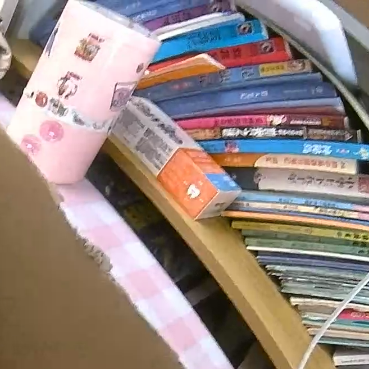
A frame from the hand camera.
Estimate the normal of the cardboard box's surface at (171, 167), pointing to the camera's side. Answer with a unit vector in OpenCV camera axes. (-0.38, -0.09, -0.92)
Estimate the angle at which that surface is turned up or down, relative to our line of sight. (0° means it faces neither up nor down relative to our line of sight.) 7° up.
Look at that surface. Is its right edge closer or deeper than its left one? Closer.
